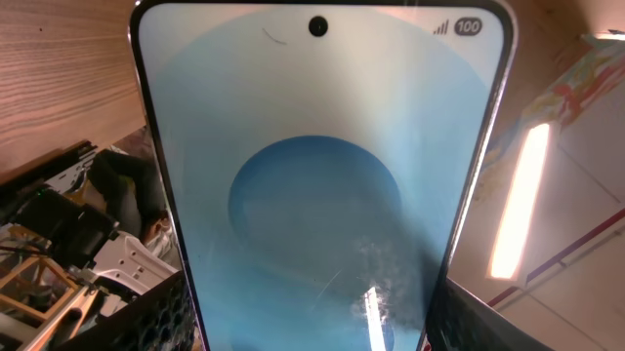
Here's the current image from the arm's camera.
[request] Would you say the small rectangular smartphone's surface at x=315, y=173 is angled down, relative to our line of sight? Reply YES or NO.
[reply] YES
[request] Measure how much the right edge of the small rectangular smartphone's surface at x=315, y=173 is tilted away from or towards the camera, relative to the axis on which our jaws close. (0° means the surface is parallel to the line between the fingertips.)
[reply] towards by 2°
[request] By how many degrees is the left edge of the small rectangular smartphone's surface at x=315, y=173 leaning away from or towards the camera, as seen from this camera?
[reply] away by 2°
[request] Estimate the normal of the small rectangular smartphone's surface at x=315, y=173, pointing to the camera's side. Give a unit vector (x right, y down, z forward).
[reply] (-0.04, 0.42, -0.91)
